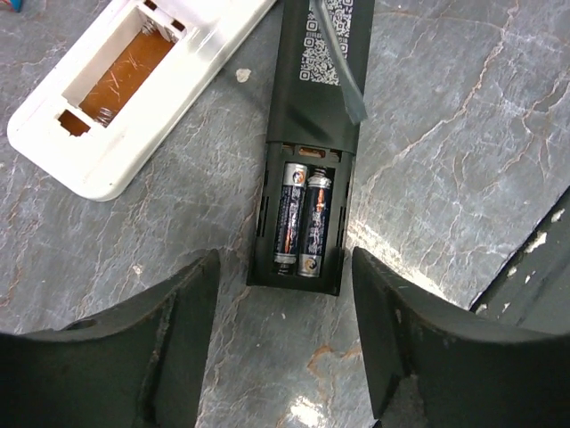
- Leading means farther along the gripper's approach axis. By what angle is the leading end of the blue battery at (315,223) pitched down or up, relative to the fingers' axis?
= 33 degrees up.
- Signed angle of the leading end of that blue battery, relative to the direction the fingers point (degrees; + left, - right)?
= -9
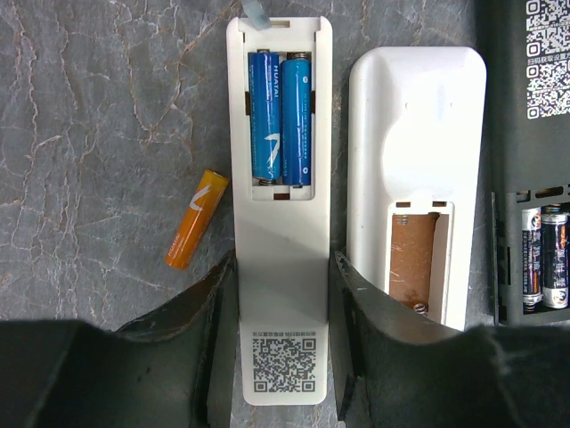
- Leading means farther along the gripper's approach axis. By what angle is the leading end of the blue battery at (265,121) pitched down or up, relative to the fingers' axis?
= 51 degrees up.
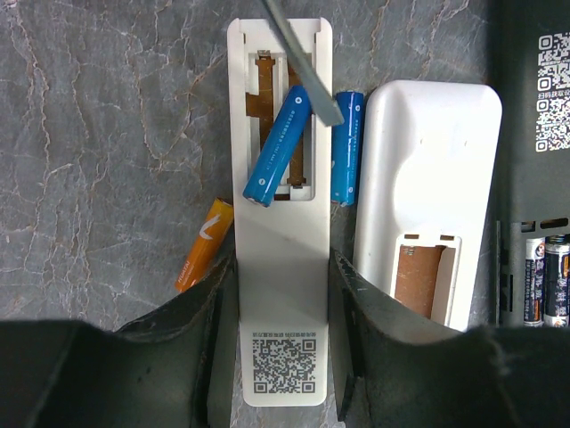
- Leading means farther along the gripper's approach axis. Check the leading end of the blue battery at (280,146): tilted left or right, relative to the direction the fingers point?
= Right.
